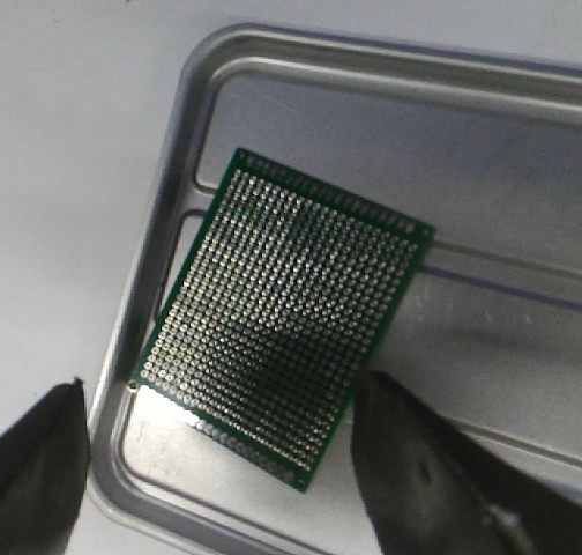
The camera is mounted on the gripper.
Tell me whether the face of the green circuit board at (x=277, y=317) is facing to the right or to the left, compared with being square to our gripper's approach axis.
left
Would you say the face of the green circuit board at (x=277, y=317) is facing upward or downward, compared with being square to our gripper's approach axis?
up
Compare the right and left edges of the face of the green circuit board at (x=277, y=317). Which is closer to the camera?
the right edge
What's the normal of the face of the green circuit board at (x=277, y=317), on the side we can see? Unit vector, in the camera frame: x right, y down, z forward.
(-0.14, -0.05, -0.99)
